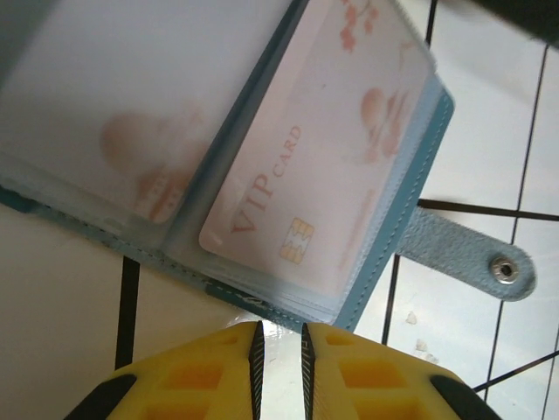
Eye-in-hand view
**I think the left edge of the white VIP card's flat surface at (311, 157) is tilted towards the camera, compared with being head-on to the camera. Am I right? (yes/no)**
Yes

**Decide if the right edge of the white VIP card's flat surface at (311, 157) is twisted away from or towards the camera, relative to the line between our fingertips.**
Away

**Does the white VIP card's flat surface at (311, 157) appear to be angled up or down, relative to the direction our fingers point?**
Up

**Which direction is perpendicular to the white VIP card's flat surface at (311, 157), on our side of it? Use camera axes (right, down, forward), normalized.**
x=0.53, y=0.14, z=-0.84

